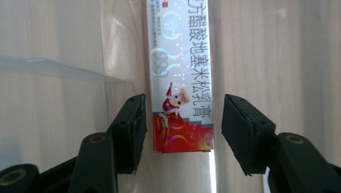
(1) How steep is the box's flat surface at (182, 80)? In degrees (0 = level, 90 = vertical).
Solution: 3 deg
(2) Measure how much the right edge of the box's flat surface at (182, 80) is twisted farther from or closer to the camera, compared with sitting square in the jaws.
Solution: 2 deg closer
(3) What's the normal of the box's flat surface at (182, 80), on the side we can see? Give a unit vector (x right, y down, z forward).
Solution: x=-0.04, y=0.03, z=-1.00
